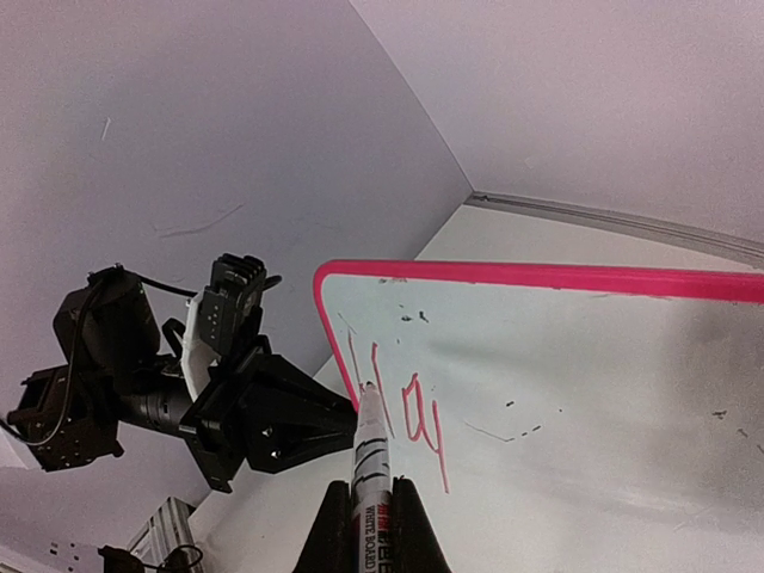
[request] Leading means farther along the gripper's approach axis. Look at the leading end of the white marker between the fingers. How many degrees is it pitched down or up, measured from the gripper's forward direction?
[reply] 16° down.
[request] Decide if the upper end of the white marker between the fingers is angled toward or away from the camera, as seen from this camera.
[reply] Away from the camera.
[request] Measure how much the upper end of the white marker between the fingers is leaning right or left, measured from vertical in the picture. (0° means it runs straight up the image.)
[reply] 1° left.
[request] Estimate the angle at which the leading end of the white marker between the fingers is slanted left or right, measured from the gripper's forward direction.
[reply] 1° left.
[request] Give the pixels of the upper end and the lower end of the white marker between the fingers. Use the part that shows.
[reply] (370, 381) and (372, 572)
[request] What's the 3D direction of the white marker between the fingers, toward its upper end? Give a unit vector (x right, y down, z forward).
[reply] (-0.03, -0.18, 0.98)
